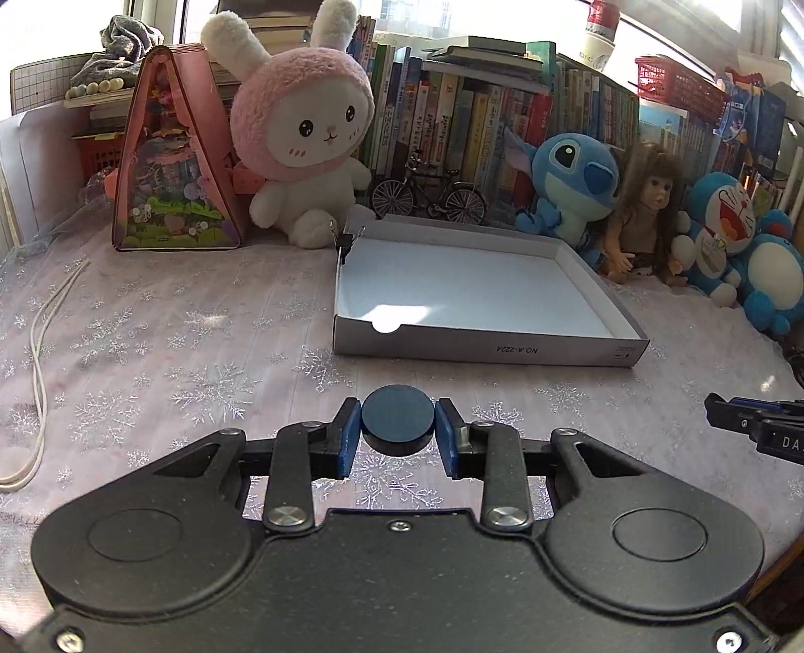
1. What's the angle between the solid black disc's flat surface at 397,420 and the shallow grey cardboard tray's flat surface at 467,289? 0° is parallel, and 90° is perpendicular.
10°
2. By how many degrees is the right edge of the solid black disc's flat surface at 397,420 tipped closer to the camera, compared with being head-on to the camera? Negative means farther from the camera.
1
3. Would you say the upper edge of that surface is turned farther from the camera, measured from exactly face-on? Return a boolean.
true
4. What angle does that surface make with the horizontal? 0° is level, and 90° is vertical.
10°
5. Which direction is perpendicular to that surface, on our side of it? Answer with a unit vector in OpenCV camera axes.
x=-0.01, y=-0.75, z=-0.66
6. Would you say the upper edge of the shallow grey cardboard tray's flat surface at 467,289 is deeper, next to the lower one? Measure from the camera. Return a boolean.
true
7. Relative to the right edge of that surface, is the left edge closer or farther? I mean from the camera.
closer
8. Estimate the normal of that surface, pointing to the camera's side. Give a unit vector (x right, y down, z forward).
x=0.16, y=-0.78, z=-0.61
